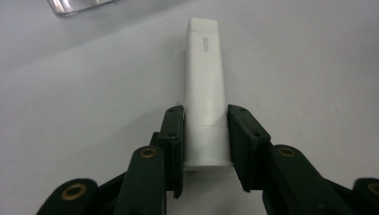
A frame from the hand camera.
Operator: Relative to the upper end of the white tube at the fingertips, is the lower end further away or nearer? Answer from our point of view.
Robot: Nearer
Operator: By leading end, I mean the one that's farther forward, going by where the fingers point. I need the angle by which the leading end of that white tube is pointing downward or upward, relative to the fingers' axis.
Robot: 50 degrees upward
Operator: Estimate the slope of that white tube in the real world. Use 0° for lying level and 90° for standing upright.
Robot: 2 degrees
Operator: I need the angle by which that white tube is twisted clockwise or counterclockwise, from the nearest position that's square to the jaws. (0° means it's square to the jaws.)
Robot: 0 degrees
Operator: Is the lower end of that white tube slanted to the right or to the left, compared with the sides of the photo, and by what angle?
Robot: 2 degrees to the right
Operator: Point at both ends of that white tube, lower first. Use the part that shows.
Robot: (208, 169) and (203, 17)
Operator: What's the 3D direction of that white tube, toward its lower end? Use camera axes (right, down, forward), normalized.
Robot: (0.00, 0.92, -0.39)
